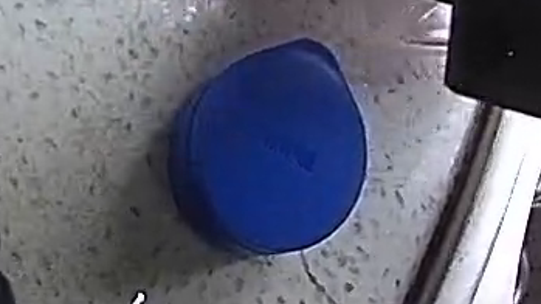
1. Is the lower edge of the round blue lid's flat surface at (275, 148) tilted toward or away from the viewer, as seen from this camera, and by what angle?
toward by 4°
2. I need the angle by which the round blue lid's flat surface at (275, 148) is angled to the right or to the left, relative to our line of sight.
right by 25°
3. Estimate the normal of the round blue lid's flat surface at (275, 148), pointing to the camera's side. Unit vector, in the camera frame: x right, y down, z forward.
(0.42, -0.05, -0.90)
